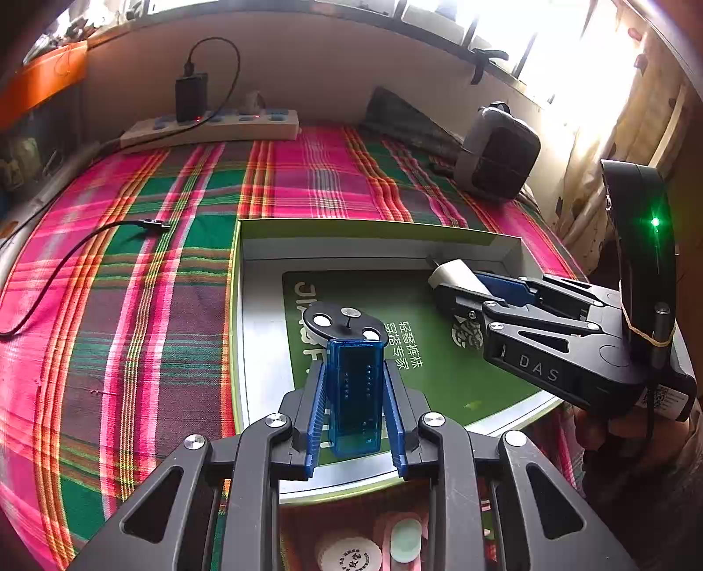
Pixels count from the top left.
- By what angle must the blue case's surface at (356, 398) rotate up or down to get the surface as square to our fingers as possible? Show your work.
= Normal (right, down, forward): [0.24, -0.16, -0.96]
Fingers: [-0.01, -0.22, 0.98]
Result: turn it down by 22°
